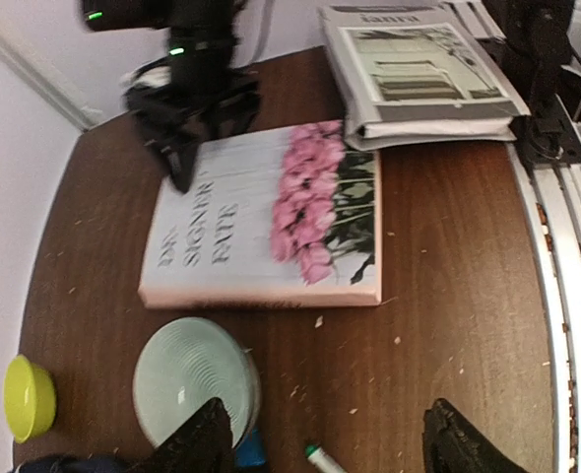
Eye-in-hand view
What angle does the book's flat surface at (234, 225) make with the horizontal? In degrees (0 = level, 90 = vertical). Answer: 1 deg
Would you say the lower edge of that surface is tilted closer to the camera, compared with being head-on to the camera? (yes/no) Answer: yes
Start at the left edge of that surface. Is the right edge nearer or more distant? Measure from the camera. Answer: nearer
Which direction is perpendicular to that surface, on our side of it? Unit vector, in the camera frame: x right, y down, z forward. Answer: x=-0.36, y=-0.38, z=-0.86
